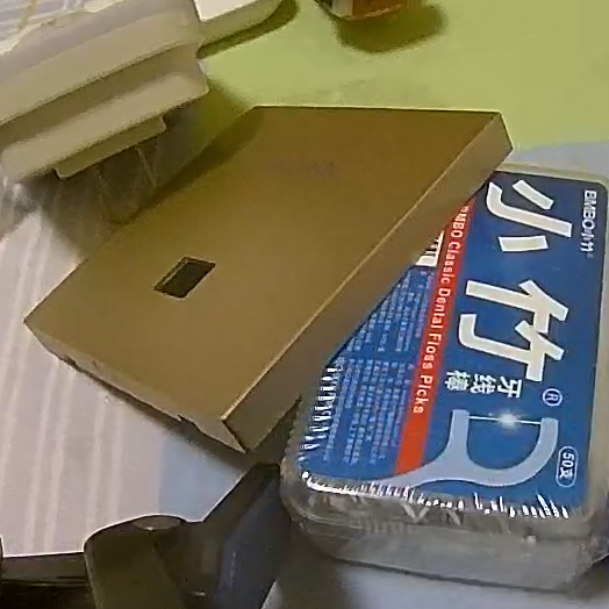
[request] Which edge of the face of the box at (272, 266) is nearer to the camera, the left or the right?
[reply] the right edge
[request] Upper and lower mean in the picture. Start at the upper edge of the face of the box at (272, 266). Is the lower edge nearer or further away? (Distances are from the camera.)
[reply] nearer
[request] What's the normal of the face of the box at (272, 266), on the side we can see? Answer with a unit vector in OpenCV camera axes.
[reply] [-0.43, -0.68, -0.60]
